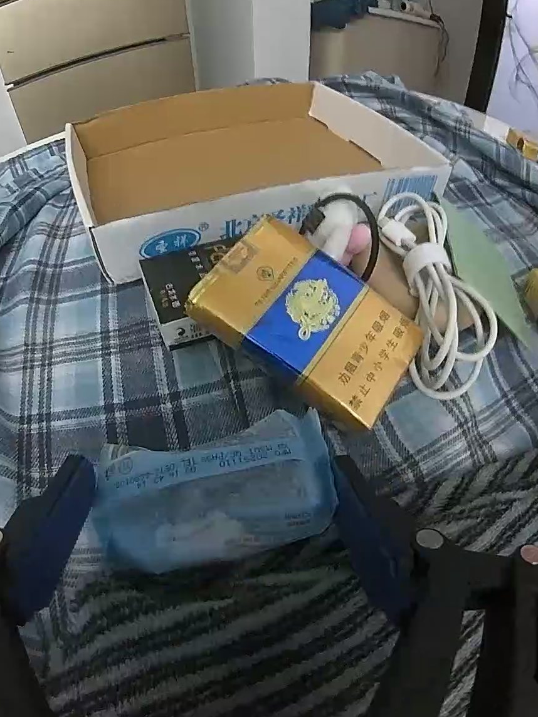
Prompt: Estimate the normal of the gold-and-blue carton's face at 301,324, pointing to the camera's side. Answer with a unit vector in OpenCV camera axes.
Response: (0.14, -0.30, -0.95)

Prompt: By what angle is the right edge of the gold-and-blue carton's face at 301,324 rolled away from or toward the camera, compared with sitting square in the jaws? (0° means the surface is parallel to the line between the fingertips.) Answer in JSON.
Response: {"direction": "toward", "degrees": 1}

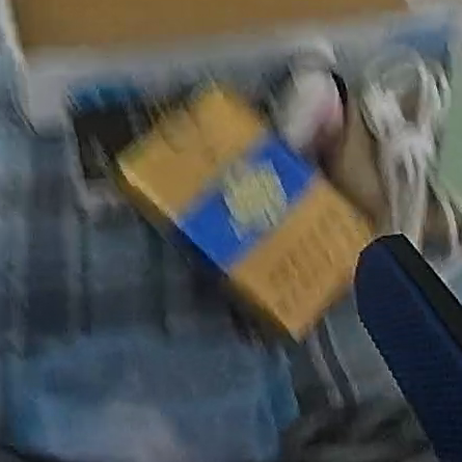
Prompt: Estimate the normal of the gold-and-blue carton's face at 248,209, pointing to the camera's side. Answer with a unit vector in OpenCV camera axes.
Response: (0.20, -0.28, -0.94)

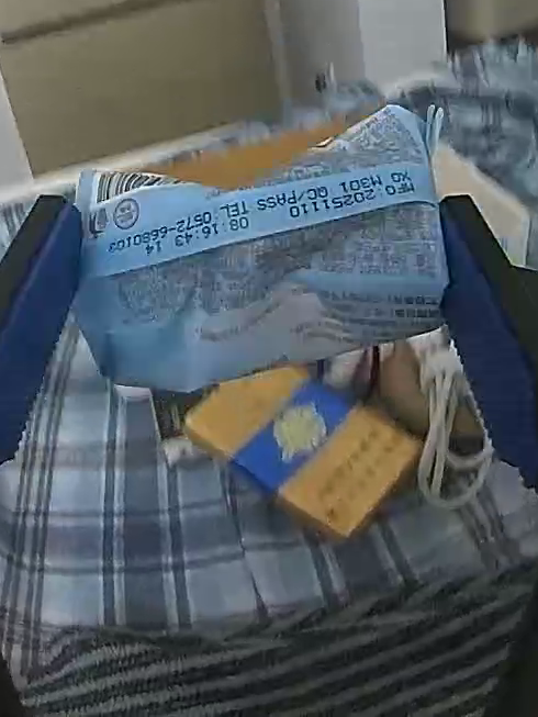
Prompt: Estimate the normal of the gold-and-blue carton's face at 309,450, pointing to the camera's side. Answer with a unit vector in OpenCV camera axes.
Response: (-0.08, -0.48, -0.87)

